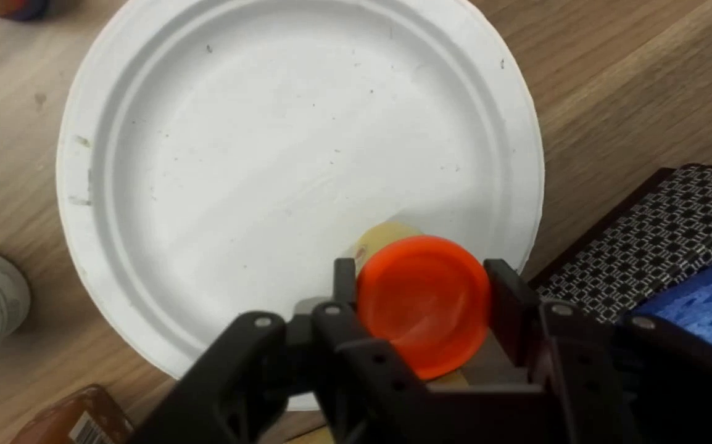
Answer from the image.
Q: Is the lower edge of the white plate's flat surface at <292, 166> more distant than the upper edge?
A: Yes
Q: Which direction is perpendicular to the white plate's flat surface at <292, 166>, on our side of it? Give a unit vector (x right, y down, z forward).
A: x=0.12, y=0.27, z=-0.96
